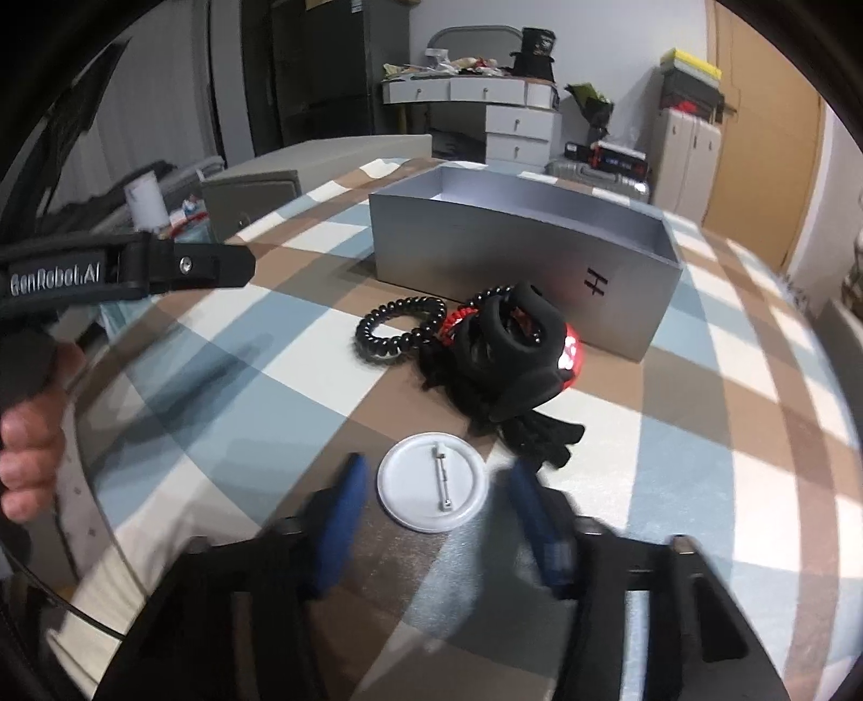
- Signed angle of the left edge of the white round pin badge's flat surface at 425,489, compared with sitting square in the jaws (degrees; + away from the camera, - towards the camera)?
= -1
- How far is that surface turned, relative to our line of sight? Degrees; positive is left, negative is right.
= 1
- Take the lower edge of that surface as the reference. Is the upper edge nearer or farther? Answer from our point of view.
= farther
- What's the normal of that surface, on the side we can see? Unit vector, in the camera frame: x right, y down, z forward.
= [0.01, -0.73, -0.68]
